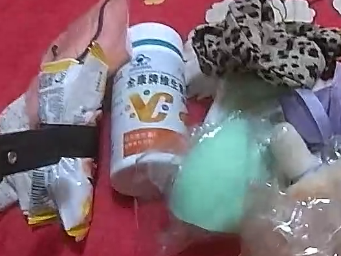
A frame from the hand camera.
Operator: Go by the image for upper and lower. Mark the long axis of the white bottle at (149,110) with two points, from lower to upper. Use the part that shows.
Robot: (141,198) and (163,23)
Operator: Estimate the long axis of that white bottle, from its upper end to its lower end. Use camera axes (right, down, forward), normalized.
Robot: x=-0.07, y=0.86, z=-0.51
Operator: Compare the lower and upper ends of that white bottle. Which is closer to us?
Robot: the lower end
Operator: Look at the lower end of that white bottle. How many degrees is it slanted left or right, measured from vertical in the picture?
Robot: left by 7°
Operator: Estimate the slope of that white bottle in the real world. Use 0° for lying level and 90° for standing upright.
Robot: 2°
